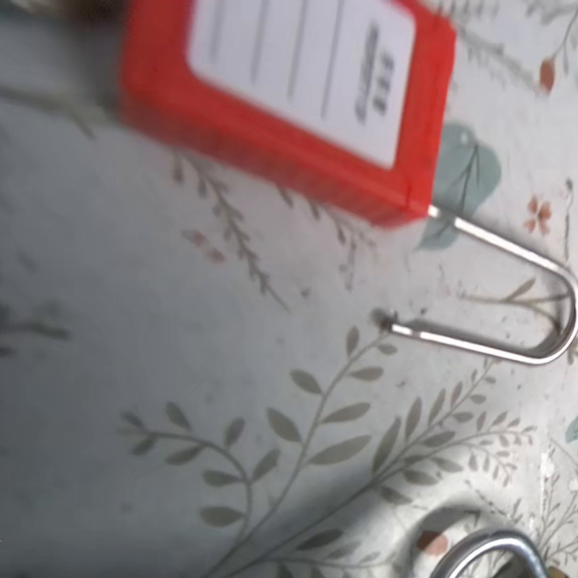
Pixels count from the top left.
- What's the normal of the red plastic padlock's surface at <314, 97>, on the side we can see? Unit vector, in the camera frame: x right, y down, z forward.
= [0.20, -0.06, -0.98]
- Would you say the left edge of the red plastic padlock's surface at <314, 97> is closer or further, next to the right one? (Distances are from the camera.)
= closer
